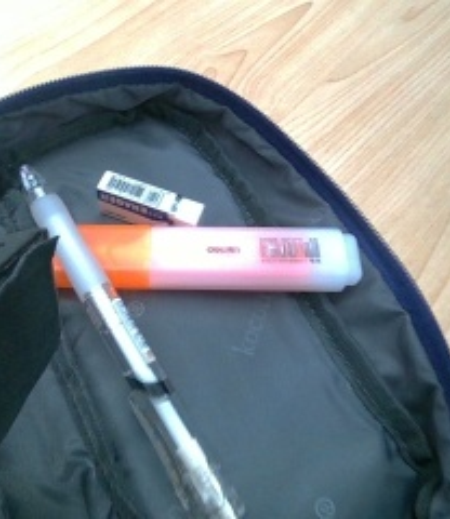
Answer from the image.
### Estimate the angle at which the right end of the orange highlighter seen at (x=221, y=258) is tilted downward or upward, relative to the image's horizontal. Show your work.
Ends: right (x=362, y=261); left (x=78, y=256)
Result: 1° downward

